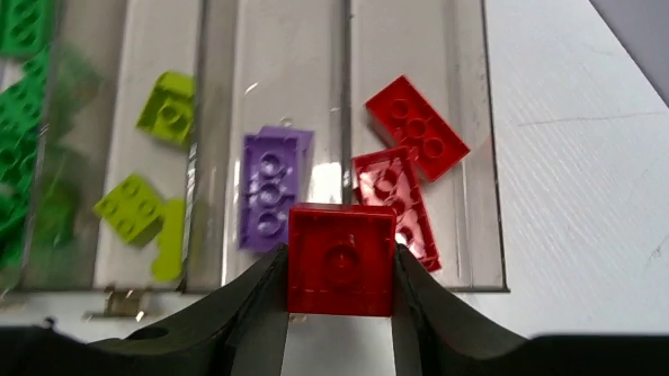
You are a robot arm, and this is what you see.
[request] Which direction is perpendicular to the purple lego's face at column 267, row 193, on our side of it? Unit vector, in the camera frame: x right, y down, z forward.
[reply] x=0.00, y=-0.14, z=-0.99
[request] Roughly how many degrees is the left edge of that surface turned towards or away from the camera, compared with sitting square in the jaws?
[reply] towards by 3°
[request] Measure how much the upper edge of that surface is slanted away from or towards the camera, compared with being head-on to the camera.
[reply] away by 7°
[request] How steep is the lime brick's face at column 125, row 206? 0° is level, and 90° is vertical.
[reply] 2°
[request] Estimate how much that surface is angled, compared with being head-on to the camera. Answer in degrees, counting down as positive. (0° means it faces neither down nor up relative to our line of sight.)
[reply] -10
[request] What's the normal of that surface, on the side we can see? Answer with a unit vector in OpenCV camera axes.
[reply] x=-0.06, y=-0.20, z=-0.98
